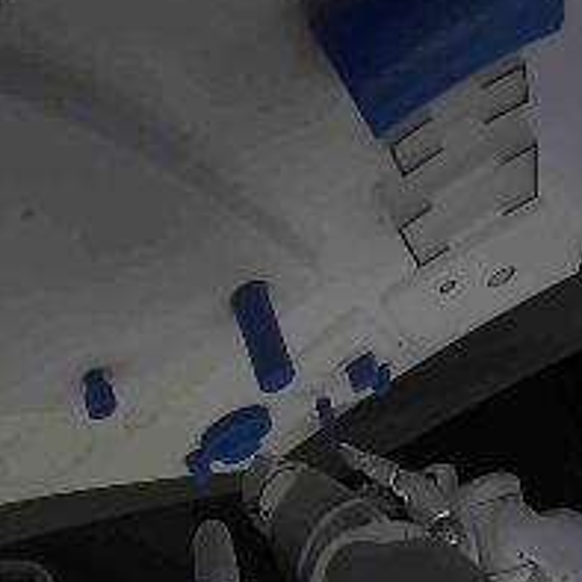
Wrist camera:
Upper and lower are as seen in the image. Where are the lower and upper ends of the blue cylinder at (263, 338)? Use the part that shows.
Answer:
(282, 389) and (245, 285)
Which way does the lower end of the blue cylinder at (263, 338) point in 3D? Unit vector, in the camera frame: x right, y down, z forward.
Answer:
x=0.38, y=0.80, z=-0.46
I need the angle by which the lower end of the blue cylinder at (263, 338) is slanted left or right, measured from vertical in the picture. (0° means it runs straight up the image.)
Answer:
right by 20°
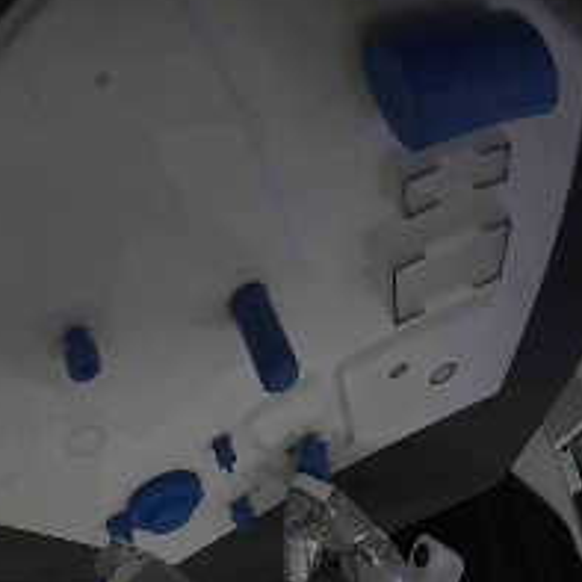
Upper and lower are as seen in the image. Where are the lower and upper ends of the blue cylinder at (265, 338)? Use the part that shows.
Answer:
(286, 388) and (242, 288)
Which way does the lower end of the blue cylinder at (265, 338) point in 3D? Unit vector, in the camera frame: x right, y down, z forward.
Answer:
x=0.43, y=0.71, z=-0.56
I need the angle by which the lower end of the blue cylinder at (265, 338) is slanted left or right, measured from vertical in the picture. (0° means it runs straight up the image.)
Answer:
right by 24°
